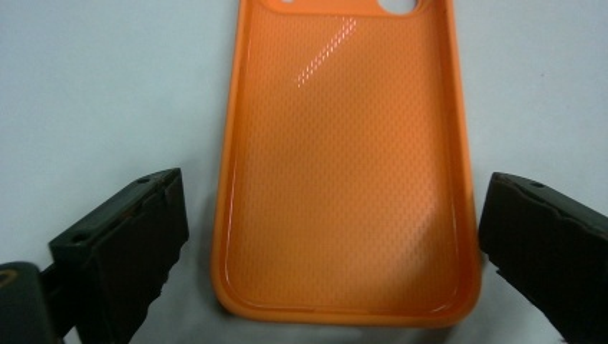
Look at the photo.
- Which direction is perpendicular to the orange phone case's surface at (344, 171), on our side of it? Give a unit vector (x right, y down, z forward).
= x=0.00, y=-0.28, z=-0.96
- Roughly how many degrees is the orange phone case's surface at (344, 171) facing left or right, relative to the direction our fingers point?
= 0°
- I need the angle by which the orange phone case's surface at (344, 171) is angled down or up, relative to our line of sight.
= up by 16°
